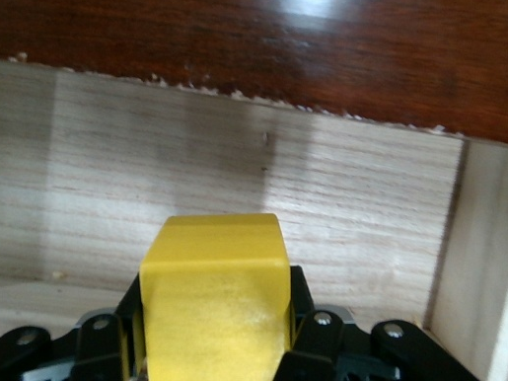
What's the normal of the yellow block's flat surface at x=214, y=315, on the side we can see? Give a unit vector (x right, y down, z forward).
[0.02, 0.21, -0.98]
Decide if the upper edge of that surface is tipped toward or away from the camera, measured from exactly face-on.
Toward the camera
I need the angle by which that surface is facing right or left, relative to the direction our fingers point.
1 degree left
